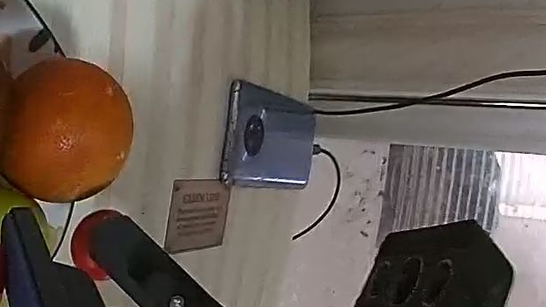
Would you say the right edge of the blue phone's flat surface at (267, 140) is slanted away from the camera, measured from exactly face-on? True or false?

true

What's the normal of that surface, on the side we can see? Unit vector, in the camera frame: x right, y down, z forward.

(0.89, 0.11, -0.44)

